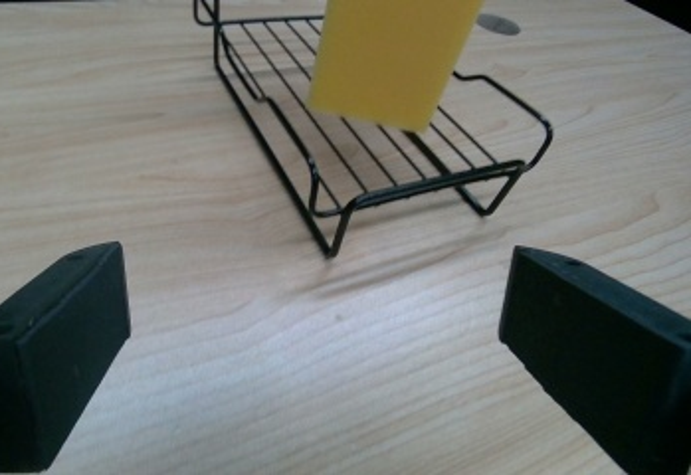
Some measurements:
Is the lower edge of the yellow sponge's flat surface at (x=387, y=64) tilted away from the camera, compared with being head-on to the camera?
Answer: Yes
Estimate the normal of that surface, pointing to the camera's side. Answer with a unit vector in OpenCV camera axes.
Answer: [-0.04, 0.72, -0.69]
